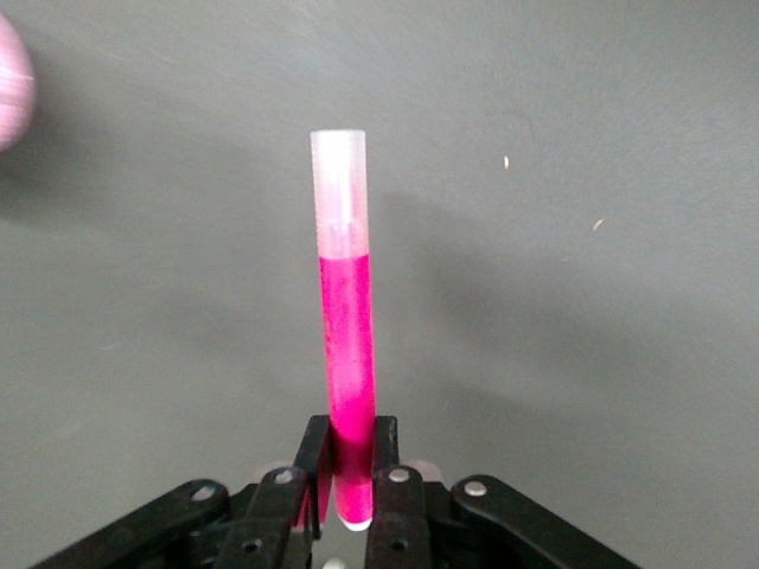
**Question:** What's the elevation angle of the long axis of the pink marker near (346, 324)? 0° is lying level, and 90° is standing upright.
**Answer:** 7°

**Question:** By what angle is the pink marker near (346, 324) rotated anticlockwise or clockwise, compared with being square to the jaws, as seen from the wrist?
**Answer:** Anticlockwise by 1°

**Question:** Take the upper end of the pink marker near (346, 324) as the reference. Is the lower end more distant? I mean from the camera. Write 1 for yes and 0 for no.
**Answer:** 1

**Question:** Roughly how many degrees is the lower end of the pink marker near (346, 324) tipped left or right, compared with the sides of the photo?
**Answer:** Right by 3°

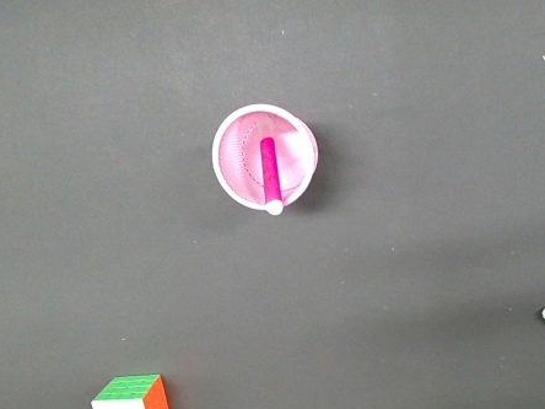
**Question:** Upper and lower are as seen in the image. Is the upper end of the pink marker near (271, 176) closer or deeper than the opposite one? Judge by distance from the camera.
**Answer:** Deeper

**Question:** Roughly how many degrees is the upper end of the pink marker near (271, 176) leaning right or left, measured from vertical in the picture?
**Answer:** Left by 6°

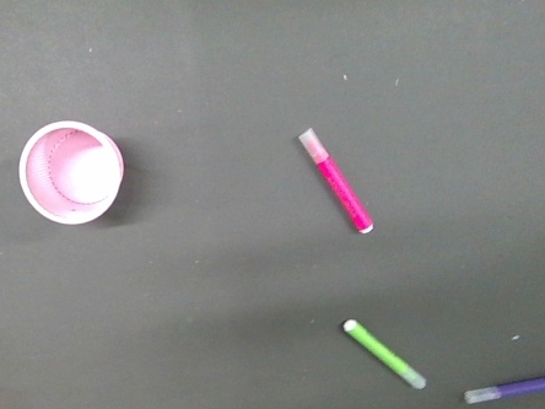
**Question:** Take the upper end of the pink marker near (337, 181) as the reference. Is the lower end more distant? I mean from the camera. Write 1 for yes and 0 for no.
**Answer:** 1

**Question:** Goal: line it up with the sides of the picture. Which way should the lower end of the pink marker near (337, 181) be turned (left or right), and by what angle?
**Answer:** Turn it left by 33°

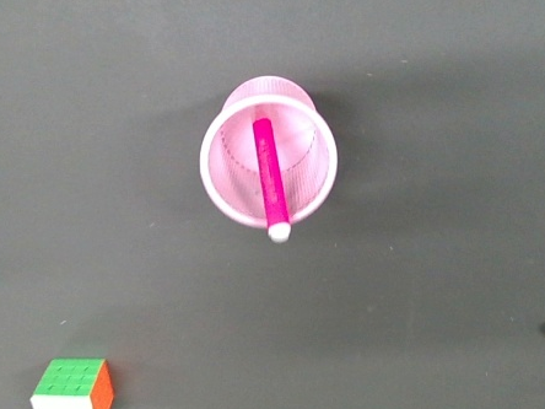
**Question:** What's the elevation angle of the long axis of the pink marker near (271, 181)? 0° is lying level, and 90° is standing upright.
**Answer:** 52°

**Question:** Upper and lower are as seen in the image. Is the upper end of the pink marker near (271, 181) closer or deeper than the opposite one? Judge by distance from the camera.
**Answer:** Deeper

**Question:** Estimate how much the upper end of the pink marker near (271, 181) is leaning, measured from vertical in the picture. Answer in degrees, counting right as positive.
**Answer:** -10

